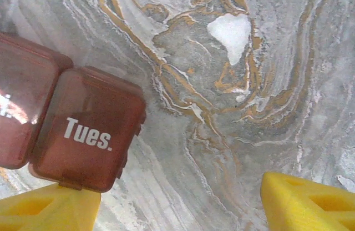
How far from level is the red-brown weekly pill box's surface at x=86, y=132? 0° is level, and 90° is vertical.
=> 1 degree
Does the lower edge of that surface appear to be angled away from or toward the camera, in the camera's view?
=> away from the camera
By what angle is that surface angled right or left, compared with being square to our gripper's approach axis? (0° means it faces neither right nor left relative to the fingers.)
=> 10 degrees right
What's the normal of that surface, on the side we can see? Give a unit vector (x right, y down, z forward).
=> [0.18, 0.33, -0.93]
